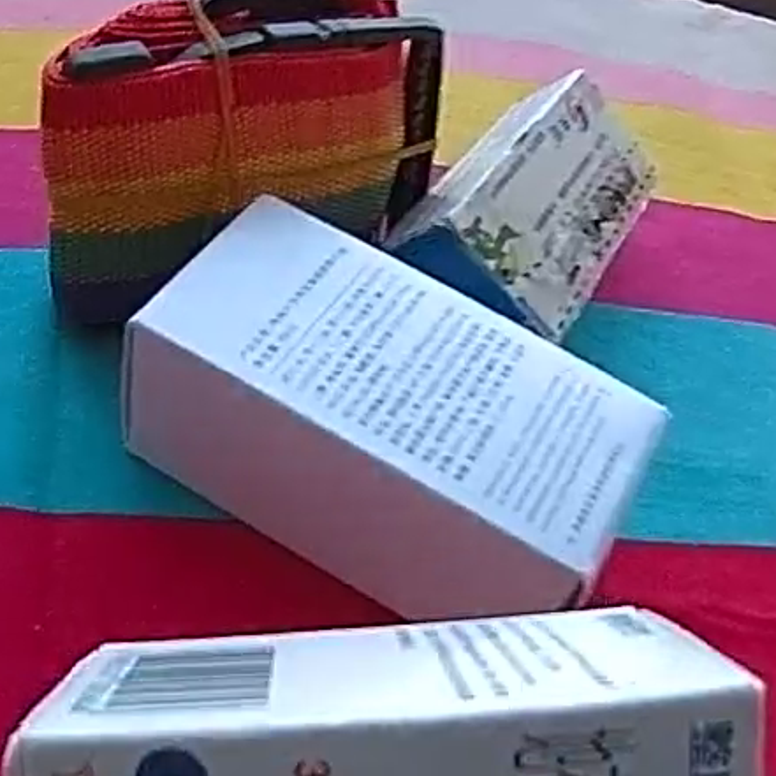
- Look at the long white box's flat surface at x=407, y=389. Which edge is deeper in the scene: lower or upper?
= upper
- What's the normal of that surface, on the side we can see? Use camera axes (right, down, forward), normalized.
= [0.20, -0.63, -0.75]
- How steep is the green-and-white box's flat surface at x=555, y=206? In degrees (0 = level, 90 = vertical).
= 30 degrees
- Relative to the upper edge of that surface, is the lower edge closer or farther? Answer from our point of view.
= closer
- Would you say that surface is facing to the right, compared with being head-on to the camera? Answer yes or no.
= yes
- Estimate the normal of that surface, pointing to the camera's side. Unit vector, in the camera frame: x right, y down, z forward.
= [0.61, -0.29, -0.74]
